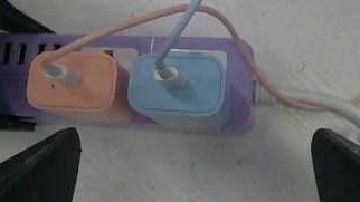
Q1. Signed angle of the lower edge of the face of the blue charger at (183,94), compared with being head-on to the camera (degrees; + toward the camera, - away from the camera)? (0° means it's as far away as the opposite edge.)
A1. 7

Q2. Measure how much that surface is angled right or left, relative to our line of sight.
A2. 16 degrees left.

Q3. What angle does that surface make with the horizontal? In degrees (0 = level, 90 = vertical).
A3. 4 degrees.

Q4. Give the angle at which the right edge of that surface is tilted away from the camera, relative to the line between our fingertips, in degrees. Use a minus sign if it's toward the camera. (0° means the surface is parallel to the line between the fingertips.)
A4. -13

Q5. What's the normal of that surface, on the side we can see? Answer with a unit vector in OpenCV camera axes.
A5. x=-0.28, y=-0.10, z=-0.96

